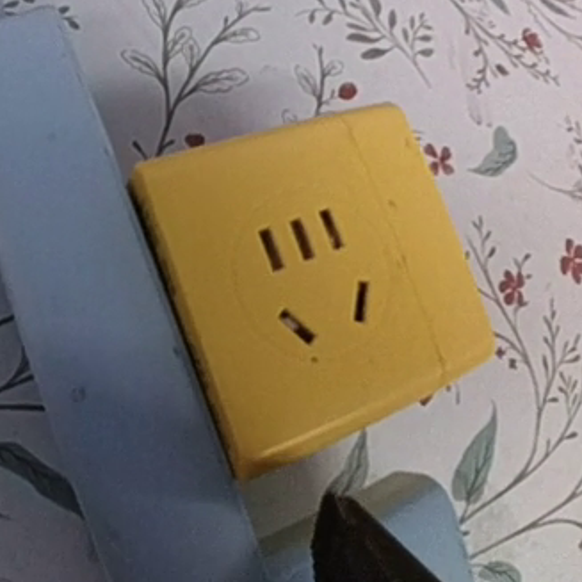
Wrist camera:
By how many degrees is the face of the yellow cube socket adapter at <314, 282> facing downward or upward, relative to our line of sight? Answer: 12 degrees upward
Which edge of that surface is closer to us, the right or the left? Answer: the left edge
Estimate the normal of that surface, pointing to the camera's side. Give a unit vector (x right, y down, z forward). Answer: [0.34, -0.17, -0.92]
